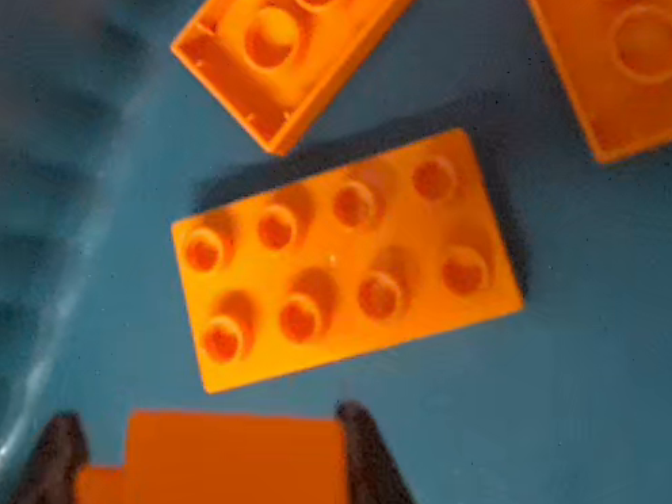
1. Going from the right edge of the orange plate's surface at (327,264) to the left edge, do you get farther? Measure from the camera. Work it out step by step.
Normal (right, down, forward): x=-0.25, y=0.00, z=-0.97
Result: yes
